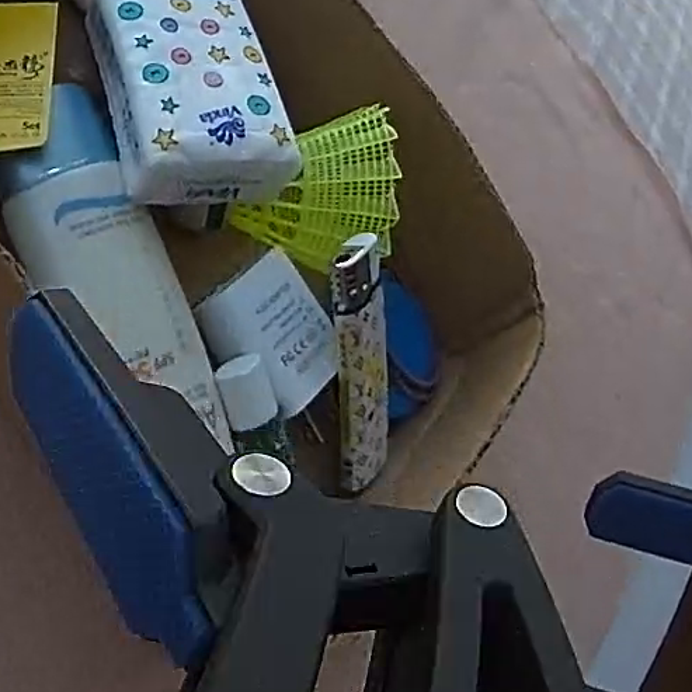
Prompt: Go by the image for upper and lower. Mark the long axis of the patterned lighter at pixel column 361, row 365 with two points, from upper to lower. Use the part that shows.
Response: column 351, row 236 and column 361, row 494

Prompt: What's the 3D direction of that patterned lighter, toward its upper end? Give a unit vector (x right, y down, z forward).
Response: x=-0.10, y=-0.89, z=-0.44

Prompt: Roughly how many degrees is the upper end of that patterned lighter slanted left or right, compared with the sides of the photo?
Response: 2 deg left

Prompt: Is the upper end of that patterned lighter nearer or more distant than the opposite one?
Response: Nearer

